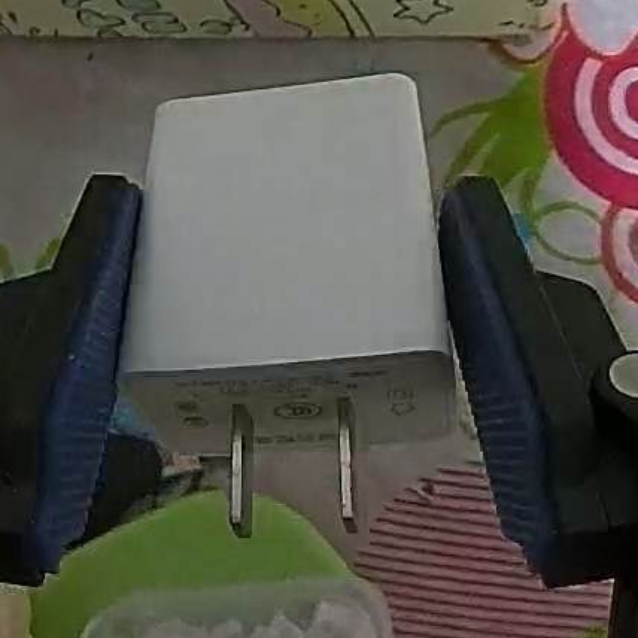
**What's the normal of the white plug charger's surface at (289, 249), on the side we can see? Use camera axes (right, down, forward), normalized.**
[-0.13, -0.48, -0.87]

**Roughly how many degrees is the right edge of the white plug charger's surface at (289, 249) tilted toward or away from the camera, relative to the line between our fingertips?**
Toward the camera by 9°

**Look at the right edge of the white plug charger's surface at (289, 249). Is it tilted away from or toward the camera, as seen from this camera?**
Toward the camera

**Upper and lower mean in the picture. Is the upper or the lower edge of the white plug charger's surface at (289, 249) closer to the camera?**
The lower edge

